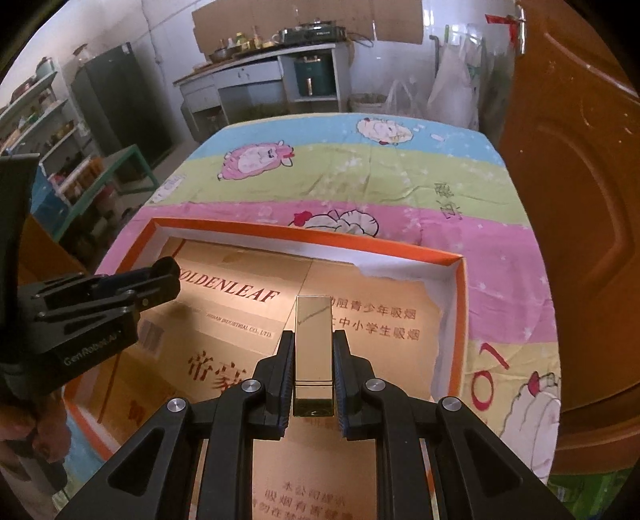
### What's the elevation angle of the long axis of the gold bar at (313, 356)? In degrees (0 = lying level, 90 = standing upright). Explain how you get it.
Ends: lower (312, 416); upper (314, 296)
Axis, upper to lower (right, down, forward): x=0.00, y=0.71, z=-0.70
Up: x=-0.11, y=-0.60, z=-0.79
Result: 7°.

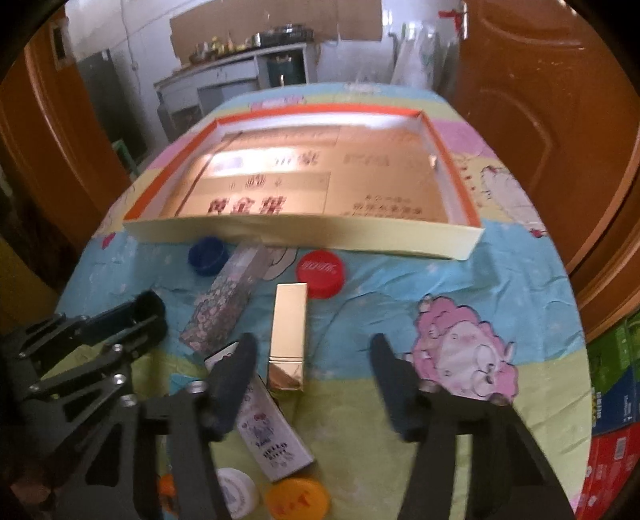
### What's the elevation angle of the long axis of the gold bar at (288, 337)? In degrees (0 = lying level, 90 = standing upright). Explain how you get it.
Ends: upper (291, 282); lower (286, 392)
Axis, lower to upper (right, down, forward): x=-0.01, y=-0.79, z=0.61
Up: x=-0.08, y=-0.61, z=-0.79
Result: 0°.

